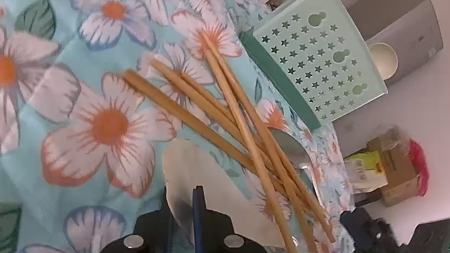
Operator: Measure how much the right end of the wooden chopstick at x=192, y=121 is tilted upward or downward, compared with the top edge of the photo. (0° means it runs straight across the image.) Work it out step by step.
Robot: Ends: right x=260, y=171; left x=123, y=72
Result: 36 degrees downward
